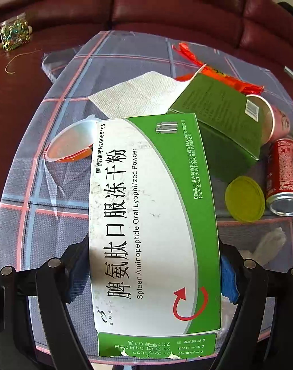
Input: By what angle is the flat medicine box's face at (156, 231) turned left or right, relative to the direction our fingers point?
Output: 7 degrees left.
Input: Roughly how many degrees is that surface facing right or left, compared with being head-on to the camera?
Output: 3 degrees left.
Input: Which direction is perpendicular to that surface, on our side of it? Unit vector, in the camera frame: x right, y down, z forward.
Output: (-0.10, -0.36, -0.93)
